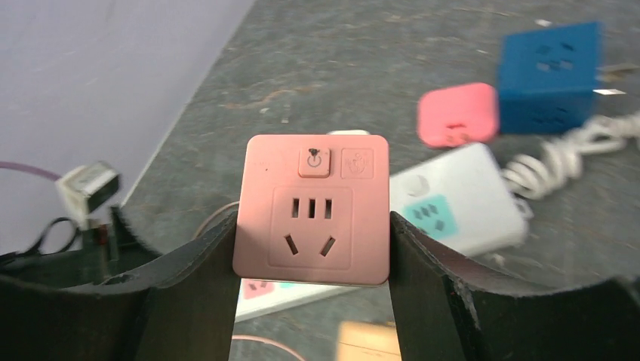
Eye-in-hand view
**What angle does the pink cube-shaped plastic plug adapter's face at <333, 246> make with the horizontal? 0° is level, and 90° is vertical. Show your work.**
Normal (right, down, forward): [-0.12, -0.22, -0.97]
Up: [-0.48, -0.38, -0.79]
Result: 25 degrees

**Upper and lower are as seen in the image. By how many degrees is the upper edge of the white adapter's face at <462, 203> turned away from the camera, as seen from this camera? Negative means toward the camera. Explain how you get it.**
Normal (right, down, forward): [-0.48, -0.37, -0.79]
Result: 18

